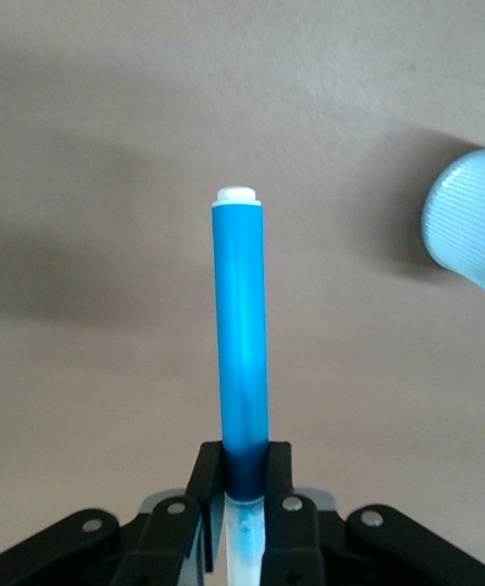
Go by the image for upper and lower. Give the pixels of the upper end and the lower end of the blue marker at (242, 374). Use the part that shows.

(236, 187) and (249, 585)

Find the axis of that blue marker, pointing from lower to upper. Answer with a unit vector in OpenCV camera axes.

[-0.03, -0.99, -0.12]

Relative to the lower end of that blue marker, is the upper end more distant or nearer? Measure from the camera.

Nearer.

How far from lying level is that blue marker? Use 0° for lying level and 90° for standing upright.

17 degrees.

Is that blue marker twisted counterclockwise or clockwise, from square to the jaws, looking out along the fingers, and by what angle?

1 degree CCW.

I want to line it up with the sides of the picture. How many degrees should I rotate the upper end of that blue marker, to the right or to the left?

Turn it 2 degrees right.

